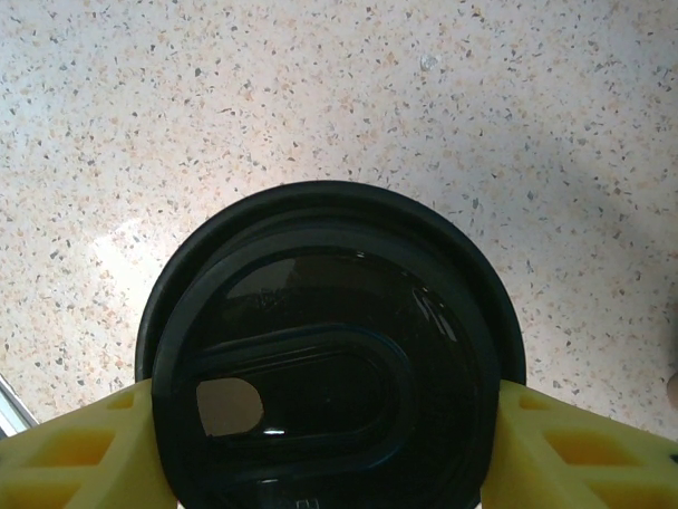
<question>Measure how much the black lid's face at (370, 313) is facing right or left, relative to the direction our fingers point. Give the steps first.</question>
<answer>Normal (right, down, forward): (-0.06, 0.06, -1.00)
Fingers: (-0.03, -0.46, 0.89)
Result: 5° left</answer>
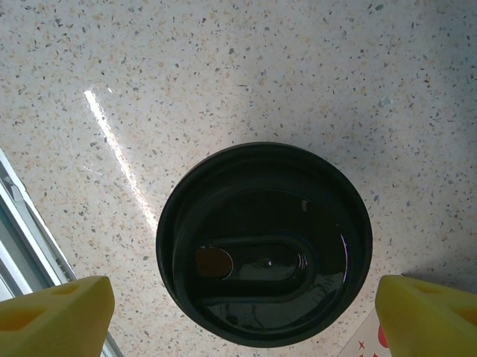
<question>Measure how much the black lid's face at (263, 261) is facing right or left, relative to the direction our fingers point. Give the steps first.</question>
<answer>Normal (right, down, forward): (-0.07, 0.22, -0.97)
Fingers: (0.01, -0.43, 0.90)
Result: 3° left</answer>
